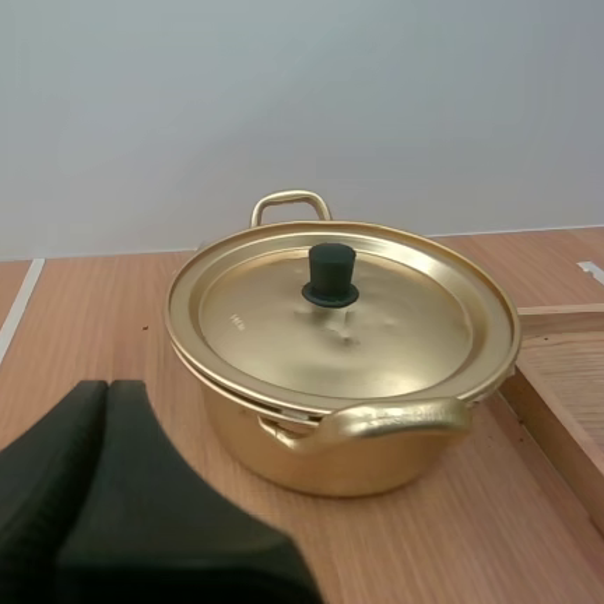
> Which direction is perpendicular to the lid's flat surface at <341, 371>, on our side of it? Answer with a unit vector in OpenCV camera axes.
[0.03, -0.83, -0.56]
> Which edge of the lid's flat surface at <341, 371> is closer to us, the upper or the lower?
Lower.
